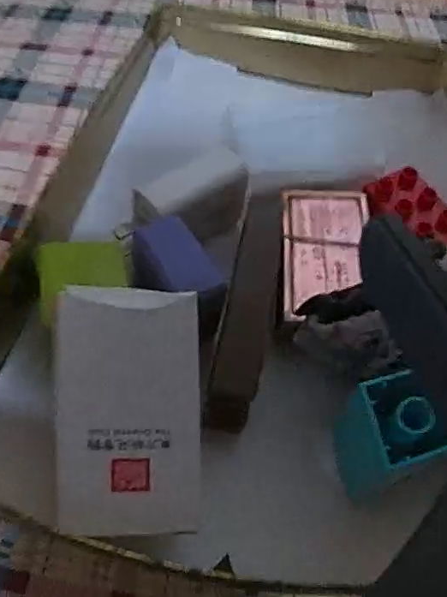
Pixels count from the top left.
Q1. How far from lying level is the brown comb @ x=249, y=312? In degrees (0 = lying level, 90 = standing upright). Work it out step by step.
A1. Ends: lower x=222, y=431; upper x=271, y=190
Axis, upper to lower (right, down, forward): x=-0.18, y=0.80, z=-0.58
Up: x=0.10, y=-0.53, z=-0.84
Result: 3°

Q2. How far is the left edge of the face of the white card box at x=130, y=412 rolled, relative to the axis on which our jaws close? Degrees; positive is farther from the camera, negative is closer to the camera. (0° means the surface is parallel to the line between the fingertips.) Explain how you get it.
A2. Normal (right, down, forward): x=0.27, y=-0.05, z=-0.96
Line between the fingertips: x=0.99, y=-0.03, z=0.17
Result: -6

